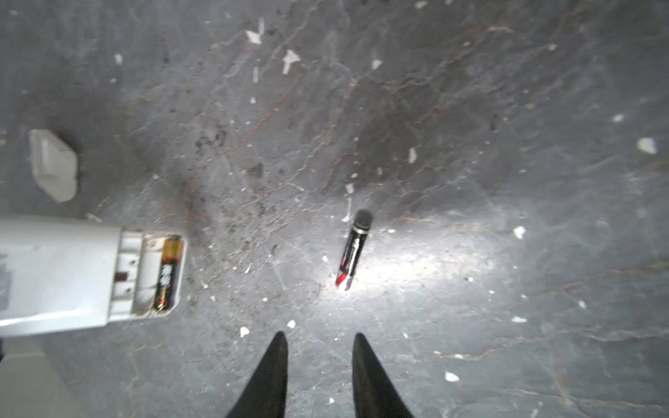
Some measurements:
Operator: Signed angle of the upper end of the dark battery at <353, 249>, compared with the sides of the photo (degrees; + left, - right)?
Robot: -18
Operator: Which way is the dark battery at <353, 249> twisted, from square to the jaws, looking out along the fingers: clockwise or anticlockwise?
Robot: clockwise
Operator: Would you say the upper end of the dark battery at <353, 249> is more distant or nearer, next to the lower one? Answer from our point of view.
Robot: nearer
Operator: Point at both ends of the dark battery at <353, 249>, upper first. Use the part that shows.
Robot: <365, 210> and <340, 288>
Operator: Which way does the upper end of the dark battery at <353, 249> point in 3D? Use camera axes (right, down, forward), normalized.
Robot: [0.25, -0.89, -0.37]
